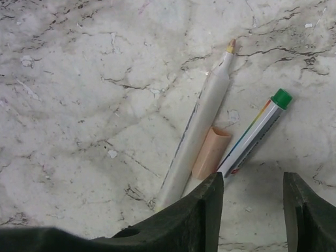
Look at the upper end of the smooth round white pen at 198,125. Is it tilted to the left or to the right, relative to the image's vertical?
Right
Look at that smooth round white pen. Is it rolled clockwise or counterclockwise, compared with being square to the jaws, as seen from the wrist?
CW
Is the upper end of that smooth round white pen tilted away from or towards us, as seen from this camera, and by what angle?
21° towards
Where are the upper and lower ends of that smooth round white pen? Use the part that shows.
235,40 and 162,213
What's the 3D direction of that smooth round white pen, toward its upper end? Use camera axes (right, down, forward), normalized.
(0.33, -0.87, -0.36)
